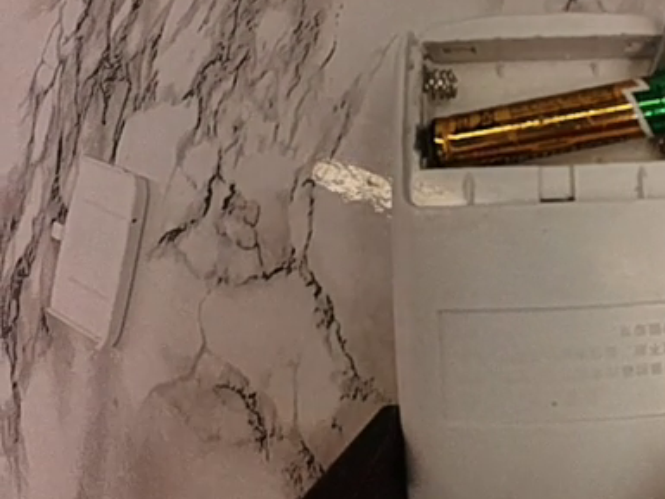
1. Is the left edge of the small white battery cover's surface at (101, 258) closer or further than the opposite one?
further
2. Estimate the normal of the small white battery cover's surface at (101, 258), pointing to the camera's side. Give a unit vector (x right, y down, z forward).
[-0.46, -0.08, -0.88]
